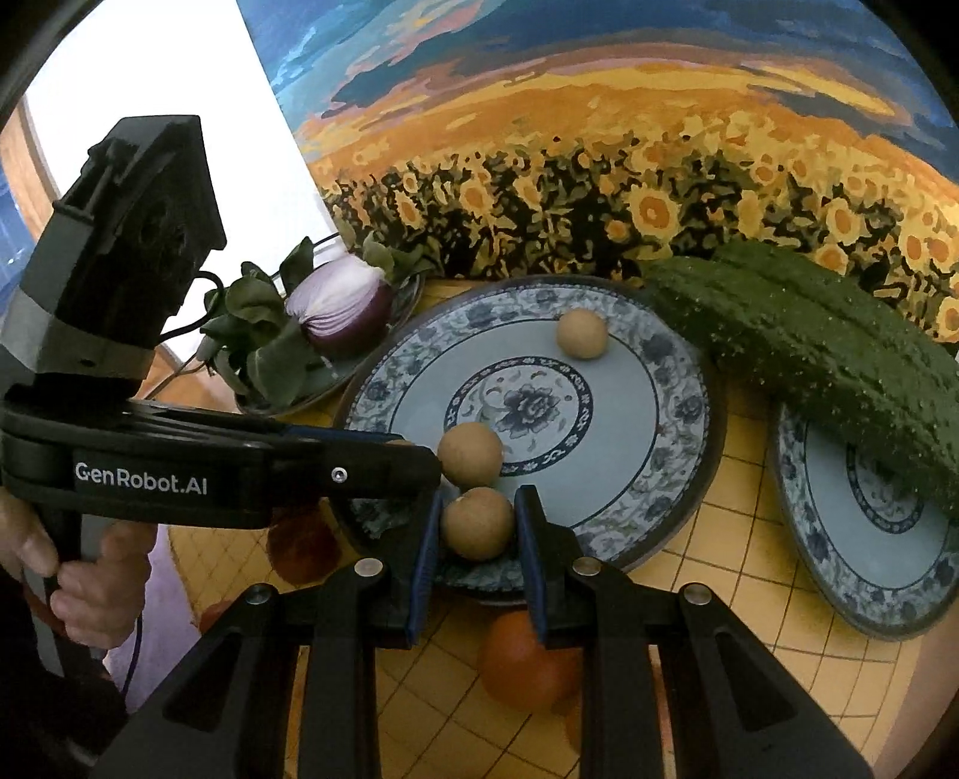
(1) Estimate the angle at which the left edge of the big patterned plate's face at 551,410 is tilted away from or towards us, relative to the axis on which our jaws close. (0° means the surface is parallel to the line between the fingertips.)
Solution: Away by 18°
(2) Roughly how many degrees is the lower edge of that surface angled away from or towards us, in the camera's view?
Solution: Towards by 39°
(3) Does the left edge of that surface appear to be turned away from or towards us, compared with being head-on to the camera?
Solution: Away
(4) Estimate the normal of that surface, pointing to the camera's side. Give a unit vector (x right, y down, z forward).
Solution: (-0.30, -0.66, -0.69)
